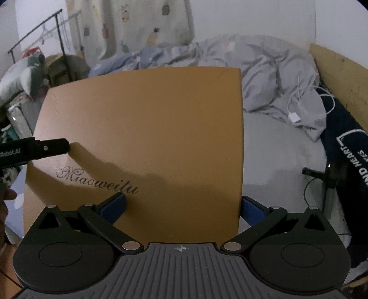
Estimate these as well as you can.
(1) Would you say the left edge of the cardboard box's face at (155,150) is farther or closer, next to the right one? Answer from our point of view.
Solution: Farther
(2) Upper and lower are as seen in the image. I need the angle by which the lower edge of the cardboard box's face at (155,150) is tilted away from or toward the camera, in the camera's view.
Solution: 18 deg toward the camera
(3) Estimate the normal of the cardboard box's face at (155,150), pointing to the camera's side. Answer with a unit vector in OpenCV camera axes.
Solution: x=-0.11, y=-0.30, z=-0.95
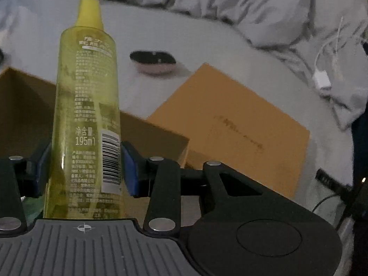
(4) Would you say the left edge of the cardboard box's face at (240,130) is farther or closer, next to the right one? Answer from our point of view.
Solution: Closer
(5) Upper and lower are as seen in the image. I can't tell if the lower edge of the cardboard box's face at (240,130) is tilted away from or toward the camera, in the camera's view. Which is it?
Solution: Toward the camera
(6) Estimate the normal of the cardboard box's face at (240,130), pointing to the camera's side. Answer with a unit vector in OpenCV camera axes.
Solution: x=0.28, y=-0.58, z=-0.76
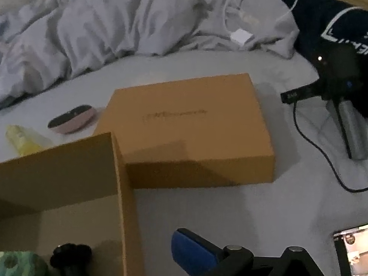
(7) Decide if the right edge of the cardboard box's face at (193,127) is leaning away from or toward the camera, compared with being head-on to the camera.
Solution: Toward the camera
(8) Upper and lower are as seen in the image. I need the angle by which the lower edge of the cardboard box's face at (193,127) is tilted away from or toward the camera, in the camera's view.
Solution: 55 deg toward the camera
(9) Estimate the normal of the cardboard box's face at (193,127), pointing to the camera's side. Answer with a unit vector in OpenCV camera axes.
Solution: x=-0.15, y=-0.79, z=-0.59
